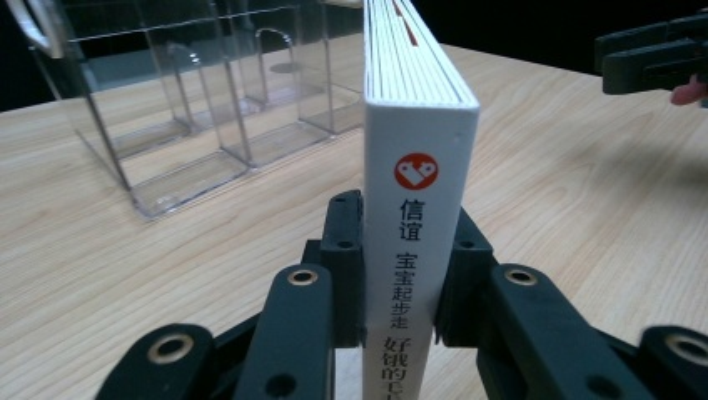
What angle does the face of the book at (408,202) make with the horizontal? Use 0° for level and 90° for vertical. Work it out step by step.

Normal (right, down, forward): (-0.04, 0.57, -0.82)
Up: (-0.01, -0.80, -0.60)
Result: 88°.

